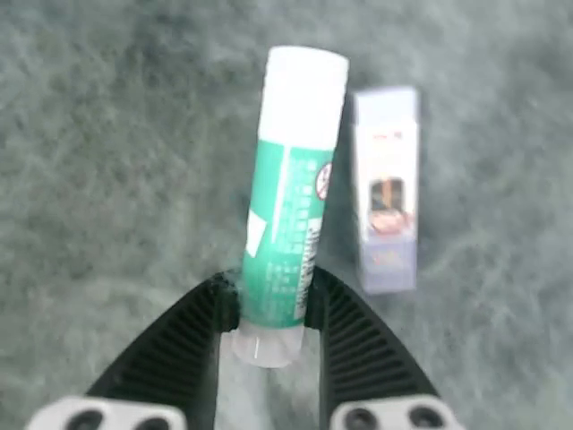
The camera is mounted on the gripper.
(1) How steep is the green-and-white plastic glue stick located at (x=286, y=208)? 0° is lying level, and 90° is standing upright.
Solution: 1 deg
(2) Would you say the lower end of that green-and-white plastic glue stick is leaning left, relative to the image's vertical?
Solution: yes
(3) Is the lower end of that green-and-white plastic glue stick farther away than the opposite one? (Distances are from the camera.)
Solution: yes
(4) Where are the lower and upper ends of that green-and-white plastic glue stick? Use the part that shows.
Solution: (x=261, y=366) and (x=311, y=48)
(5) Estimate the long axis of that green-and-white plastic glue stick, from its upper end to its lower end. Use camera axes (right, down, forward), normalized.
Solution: x=-0.15, y=0.95, z=0.28
